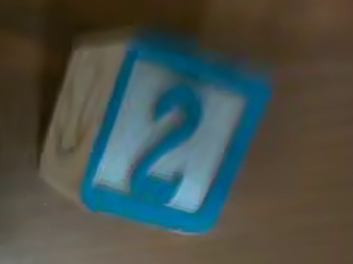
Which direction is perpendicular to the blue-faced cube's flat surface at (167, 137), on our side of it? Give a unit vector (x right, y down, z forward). [0.48, 0.12, -0.87]
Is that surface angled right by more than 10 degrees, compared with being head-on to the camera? yes
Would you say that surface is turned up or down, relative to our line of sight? down
